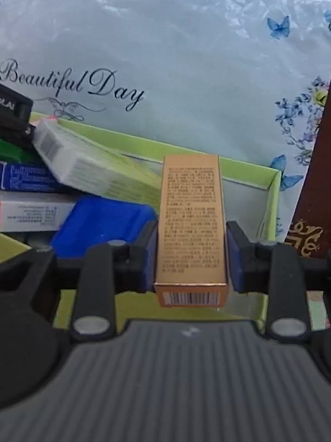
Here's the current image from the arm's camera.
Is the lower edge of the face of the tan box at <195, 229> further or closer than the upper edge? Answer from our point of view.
closer
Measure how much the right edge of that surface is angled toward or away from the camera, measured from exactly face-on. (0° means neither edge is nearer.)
2 degrees toward
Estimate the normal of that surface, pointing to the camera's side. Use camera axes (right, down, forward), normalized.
(-0.10, -0.58, -0.81)
